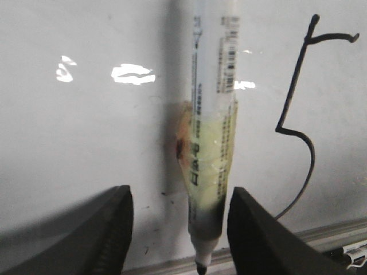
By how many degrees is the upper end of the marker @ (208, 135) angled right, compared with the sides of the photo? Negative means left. 3
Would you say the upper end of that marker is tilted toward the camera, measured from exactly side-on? yes
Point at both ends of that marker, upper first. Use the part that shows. (216, 0) and (202, 274)
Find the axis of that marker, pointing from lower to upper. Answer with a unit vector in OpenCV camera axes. x=0.02, y=-0.95, z=-0.31
